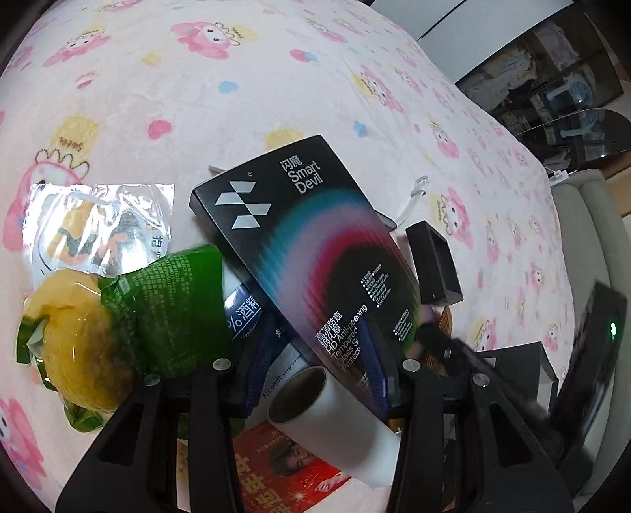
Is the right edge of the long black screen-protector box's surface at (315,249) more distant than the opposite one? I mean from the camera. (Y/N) Y
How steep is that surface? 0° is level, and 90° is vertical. 3 degrees
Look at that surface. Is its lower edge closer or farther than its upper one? closer
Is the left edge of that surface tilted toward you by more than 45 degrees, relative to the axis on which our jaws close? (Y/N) N
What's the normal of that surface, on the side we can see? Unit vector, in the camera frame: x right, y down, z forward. [0.52, -0.23, -0.83]
